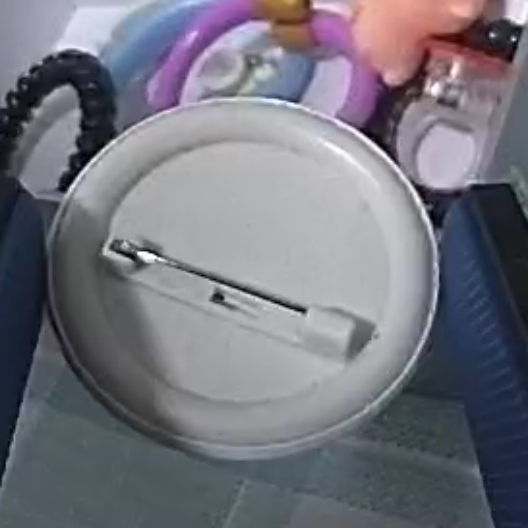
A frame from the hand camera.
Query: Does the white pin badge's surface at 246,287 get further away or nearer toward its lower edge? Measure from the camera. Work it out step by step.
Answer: Normal (right, down, forward): [0.02, -0.32, -0.95]
Result: Nearer.
